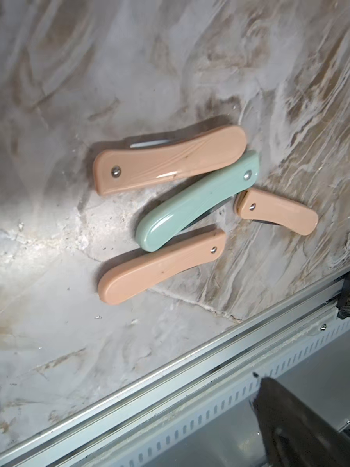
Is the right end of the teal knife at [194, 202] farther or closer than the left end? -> farther
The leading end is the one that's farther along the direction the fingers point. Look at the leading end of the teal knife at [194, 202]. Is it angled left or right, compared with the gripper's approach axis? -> right
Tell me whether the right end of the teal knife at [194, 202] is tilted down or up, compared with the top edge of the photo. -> up
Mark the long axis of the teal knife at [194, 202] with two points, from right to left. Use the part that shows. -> [262, 160] and [135, 239]
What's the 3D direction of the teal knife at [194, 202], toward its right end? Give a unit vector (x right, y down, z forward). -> x=0.80, y=-0.49, z=0.35
